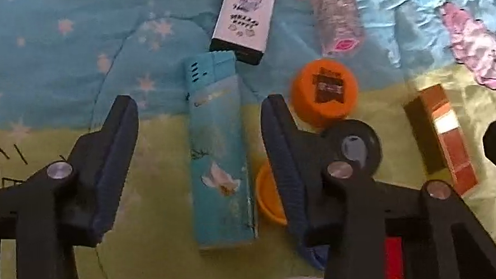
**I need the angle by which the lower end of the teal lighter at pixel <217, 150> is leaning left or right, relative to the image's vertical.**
right by 6 degrees

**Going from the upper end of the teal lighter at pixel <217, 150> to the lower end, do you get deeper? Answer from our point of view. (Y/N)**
N

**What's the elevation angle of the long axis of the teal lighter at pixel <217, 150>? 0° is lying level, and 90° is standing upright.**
3 degrees

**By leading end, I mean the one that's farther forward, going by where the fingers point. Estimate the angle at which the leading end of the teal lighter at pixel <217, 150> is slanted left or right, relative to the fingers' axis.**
left by 6 degrees

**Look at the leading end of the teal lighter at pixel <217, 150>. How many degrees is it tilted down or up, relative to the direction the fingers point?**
up by 37 degrees

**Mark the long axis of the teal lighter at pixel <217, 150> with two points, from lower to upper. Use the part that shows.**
<227, 246> and <206, 52>

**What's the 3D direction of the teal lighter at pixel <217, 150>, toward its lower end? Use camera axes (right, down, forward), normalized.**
(0.15, 0.95, -0.28)

